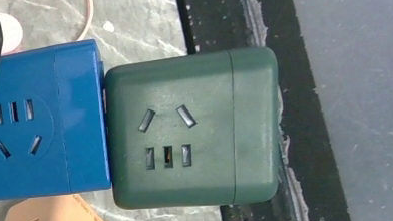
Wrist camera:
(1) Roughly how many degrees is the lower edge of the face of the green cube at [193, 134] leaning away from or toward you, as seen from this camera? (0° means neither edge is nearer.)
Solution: 1° toward
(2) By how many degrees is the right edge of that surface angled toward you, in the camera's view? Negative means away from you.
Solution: -8
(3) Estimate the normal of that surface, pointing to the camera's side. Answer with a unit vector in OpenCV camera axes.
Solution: [0.13, -0.06, -0.99]
